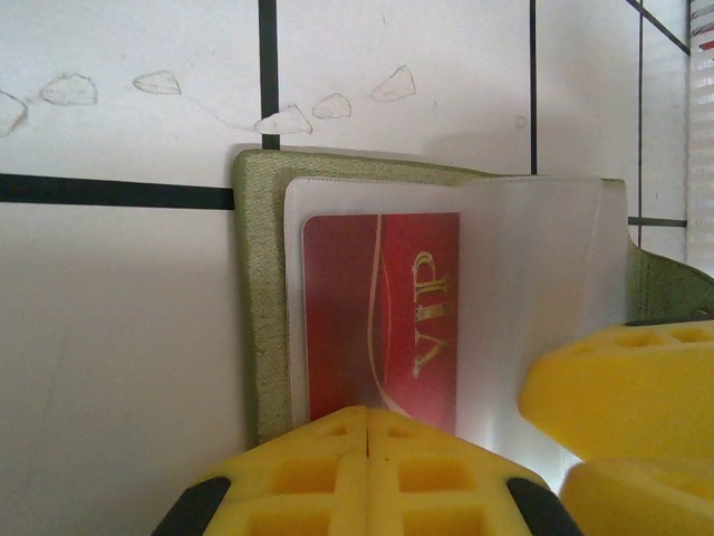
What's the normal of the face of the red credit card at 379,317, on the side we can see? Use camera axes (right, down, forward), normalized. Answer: [0.61, 0.03, -0.79]
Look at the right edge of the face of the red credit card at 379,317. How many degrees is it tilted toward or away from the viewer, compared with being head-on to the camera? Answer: 41° away from the viewer
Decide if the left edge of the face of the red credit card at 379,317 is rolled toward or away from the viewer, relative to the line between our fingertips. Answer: toward the viewer
